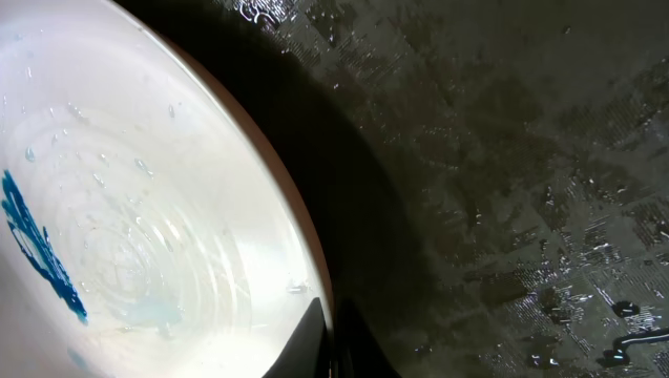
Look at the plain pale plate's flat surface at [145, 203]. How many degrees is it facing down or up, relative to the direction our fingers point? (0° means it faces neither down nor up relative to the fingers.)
0 degrees

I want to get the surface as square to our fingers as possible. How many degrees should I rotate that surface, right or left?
Turn it 18 degrees right

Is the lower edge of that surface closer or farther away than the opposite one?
Farther away

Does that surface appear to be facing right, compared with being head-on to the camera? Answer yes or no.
No

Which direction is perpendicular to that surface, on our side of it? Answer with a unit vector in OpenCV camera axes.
[-0.31, 0.39, -0.86]

